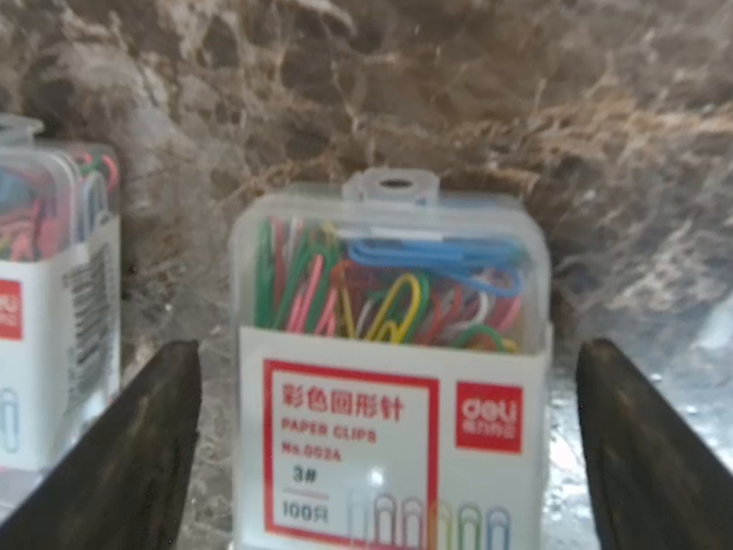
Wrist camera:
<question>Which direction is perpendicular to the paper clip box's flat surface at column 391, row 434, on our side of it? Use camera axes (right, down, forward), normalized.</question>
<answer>x=-0.18, y=0.40, z=-0.90</answer>
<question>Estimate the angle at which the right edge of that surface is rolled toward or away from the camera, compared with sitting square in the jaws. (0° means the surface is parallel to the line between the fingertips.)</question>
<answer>9° toward</answer>
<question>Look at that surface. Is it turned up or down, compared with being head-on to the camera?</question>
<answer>down</answer>
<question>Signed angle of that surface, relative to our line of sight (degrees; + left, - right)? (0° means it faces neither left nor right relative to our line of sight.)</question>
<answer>10</answer>
